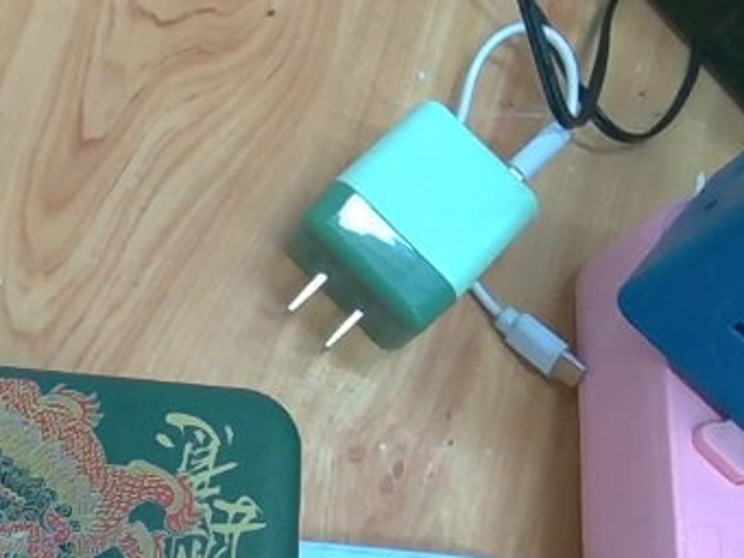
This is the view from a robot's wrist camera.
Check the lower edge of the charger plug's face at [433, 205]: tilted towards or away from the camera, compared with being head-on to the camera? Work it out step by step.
Normal (right, down, forward): [0.29, -0.33, -0.90]
Result: towards the camera
